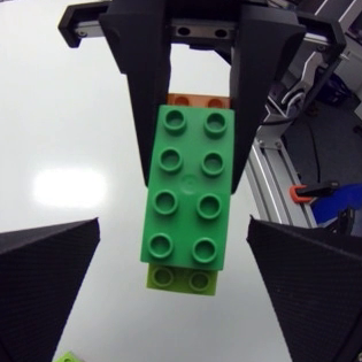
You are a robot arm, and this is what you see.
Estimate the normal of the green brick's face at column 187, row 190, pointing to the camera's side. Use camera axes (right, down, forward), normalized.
(-0.03, -0.14, -0.99)
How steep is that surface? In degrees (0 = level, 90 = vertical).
32 deg
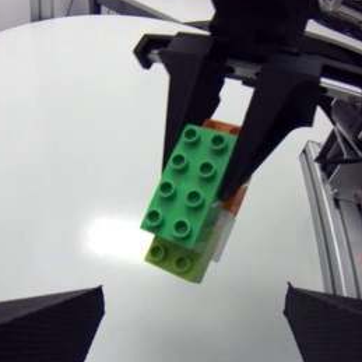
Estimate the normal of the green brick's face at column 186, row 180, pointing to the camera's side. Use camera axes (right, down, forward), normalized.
(-0.25, -0.33, -0.91)
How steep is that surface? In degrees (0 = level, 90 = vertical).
32 deg
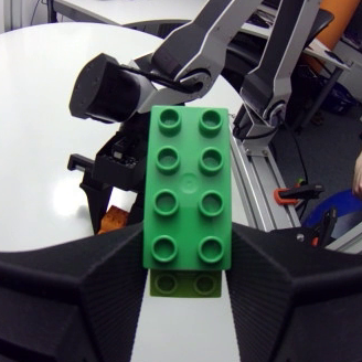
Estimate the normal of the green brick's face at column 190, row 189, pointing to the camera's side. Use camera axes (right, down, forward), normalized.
(-0.02, -0.24, -0.97)
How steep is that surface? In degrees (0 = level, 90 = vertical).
27 deg
